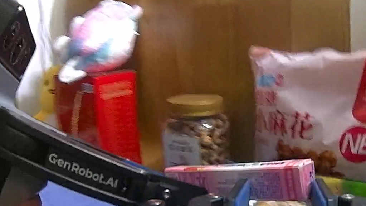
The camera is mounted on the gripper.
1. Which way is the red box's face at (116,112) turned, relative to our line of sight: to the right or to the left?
right
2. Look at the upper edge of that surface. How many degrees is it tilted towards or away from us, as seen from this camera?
towards by 6 degrees
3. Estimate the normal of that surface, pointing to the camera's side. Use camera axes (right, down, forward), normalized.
[0.78, 0.06, -0.63]
